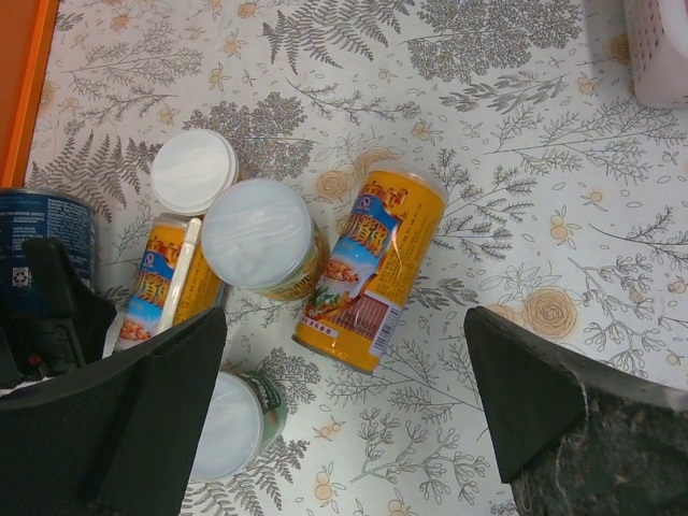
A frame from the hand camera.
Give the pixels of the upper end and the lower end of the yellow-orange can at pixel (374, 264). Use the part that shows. (416, 168) and (332, 359)
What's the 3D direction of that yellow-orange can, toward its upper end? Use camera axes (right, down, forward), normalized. x=0.41, y=-0.90, z=0.14
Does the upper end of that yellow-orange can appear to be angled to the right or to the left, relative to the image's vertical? To the right
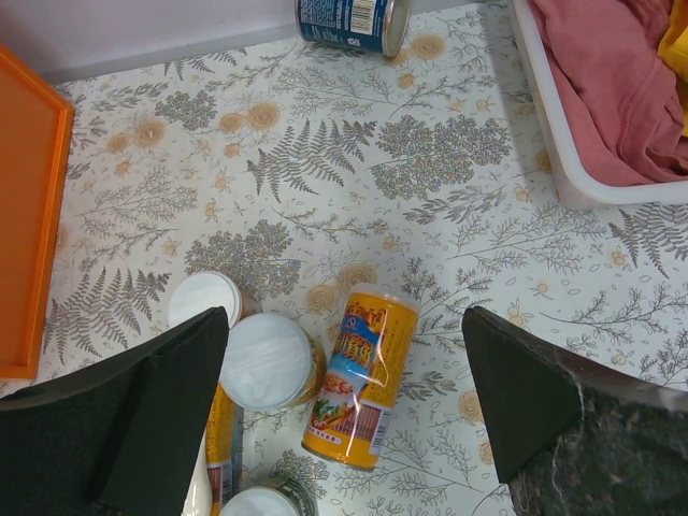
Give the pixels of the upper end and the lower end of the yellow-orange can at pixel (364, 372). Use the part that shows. (387, 288) and (338, 463)
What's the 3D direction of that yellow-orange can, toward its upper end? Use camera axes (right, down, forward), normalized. x=0.29, y=-0.92, z=0.25
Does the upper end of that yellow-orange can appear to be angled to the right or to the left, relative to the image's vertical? To the right
